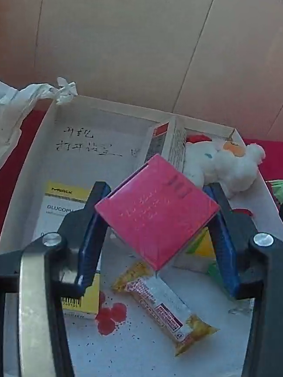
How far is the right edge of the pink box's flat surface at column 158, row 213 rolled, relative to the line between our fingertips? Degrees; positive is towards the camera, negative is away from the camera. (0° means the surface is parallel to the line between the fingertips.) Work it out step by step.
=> Normal (right, down, forward): (0.00, -0.40, -0.92)
Line between the fingertips: (1.00, 0.01, -0.04)
Result: -2
